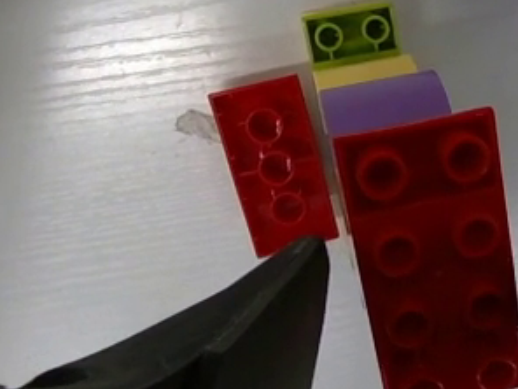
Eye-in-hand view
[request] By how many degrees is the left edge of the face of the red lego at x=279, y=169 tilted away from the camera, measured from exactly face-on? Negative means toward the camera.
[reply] 3
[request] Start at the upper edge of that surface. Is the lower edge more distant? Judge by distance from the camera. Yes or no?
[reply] Yes.
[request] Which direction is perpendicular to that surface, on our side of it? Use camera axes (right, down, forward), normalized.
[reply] (-0.07, 0.27, -0.96)
